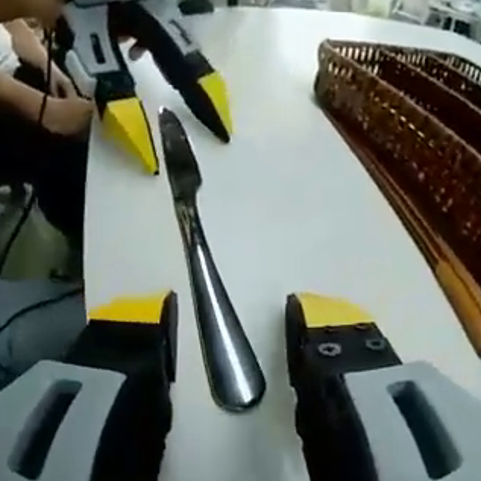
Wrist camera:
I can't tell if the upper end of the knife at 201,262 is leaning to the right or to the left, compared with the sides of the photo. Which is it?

To the left.

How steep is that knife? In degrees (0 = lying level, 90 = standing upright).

0°.

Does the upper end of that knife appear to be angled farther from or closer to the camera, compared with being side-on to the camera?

Farther from the camera.

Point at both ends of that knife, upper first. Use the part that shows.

169,107 and 239,412

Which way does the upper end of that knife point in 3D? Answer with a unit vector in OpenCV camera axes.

[-0.26, -0.76, 0.60]

